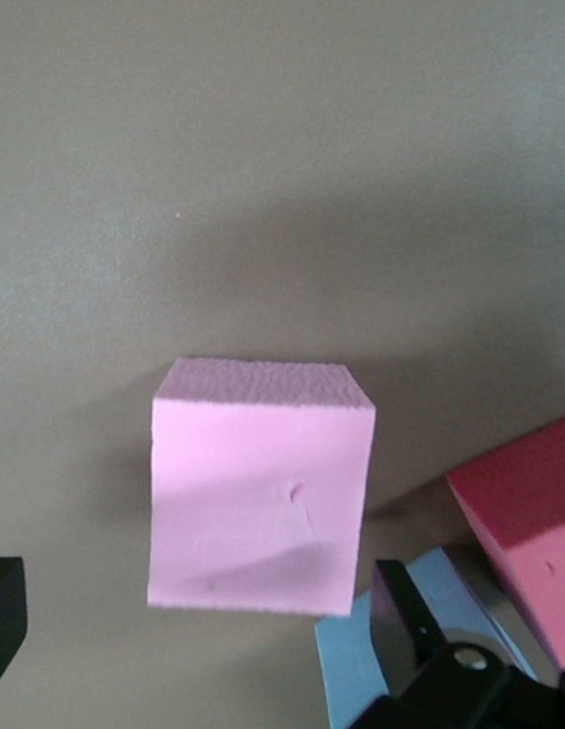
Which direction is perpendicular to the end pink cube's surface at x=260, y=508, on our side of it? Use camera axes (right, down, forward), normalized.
(0.06, 0.18, -0.98)
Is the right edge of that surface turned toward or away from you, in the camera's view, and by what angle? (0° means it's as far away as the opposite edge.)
away from me by 2 deg
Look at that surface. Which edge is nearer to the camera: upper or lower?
the upper edge
